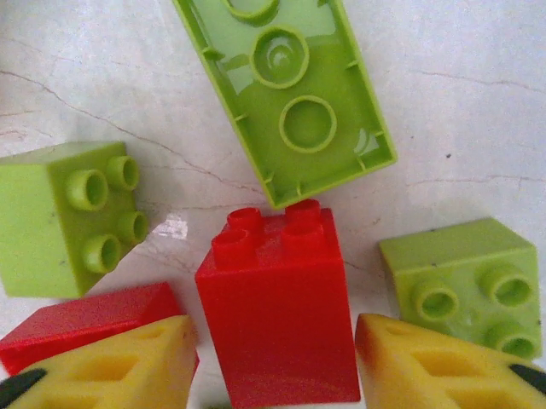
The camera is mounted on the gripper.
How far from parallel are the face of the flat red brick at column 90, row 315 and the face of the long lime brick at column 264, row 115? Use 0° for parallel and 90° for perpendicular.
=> 87°
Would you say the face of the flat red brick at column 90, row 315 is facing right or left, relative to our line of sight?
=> Left
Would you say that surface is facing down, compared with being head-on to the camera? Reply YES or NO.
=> NO
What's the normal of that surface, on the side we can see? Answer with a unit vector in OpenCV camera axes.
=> (-0.25, -0.93, -0.27)
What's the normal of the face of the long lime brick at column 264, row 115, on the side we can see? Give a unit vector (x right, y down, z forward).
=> (-0.08, 0.26, -0.96)
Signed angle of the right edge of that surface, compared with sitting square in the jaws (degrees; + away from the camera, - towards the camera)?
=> -5
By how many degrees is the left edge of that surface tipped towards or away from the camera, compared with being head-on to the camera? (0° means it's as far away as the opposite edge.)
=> Away by 6°
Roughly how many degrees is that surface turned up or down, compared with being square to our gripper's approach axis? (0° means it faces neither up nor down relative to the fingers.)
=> Up by 11°
